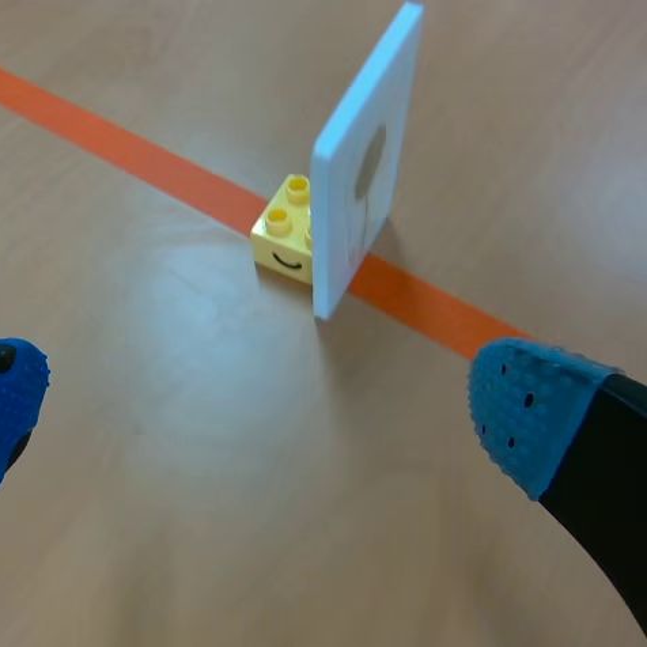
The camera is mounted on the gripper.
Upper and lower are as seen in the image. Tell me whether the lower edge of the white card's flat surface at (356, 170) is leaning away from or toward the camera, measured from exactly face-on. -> Away from the camera
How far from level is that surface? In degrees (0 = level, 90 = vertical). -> 87°
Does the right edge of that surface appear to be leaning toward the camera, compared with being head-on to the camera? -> No
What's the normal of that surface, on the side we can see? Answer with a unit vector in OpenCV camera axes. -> [0.89, 0.40, -0.23]
